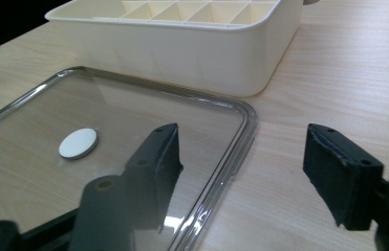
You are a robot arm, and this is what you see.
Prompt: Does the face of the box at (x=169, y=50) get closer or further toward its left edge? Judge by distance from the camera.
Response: Further.

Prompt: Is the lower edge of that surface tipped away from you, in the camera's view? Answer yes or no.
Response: Yes.

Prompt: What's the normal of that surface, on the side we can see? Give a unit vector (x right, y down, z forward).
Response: [-0.49, 0.73, -0.48]

